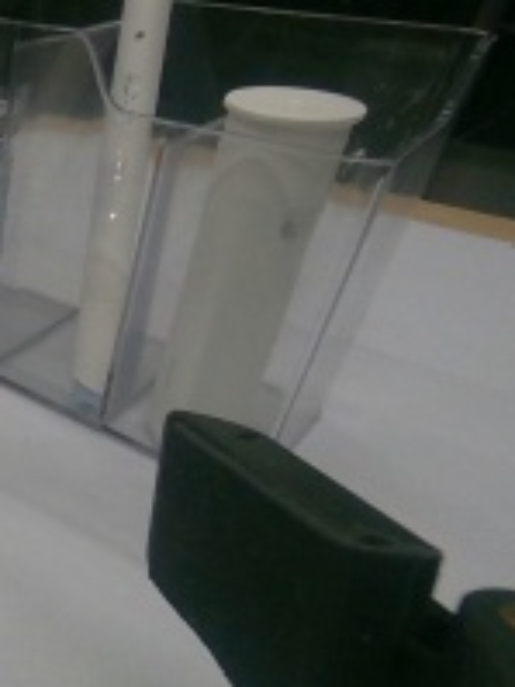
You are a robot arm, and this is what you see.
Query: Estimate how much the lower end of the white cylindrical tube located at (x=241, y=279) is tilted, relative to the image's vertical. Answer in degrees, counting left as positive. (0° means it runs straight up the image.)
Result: 17
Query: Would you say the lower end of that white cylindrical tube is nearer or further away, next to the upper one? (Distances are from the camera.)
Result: further away
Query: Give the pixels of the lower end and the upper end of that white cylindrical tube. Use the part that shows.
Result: (x=189, y=449) and (x=300, y=88)
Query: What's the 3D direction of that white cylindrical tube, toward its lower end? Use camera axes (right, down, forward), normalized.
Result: x=-0.24, y=0.86, z=0.44
